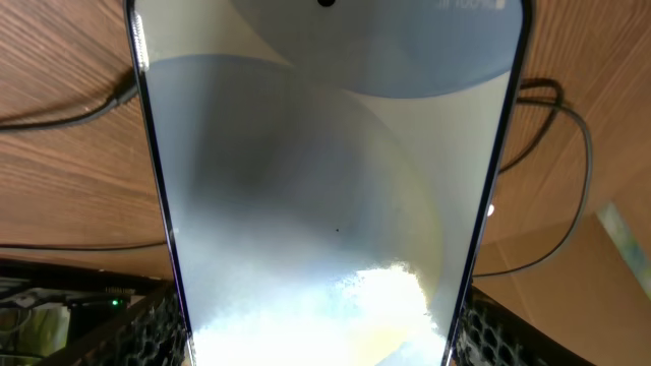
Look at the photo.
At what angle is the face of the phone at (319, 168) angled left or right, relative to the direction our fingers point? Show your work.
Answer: Normal (right, down, forward): [-0.02, 0.38, -0.92]
Fingers: [0.01, -0.44, 0.90]
Result: left by 1 deg
